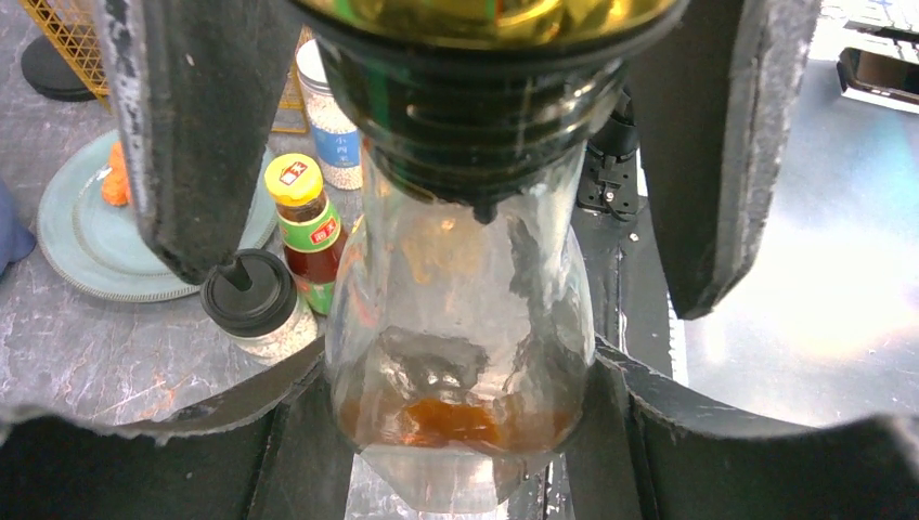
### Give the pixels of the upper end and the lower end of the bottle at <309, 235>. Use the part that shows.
<292, 153> and <325, 314>

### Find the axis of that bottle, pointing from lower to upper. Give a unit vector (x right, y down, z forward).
[0.13, -0.58, -0.80]

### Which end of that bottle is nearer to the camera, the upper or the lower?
upper

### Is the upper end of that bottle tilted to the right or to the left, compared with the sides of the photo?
left

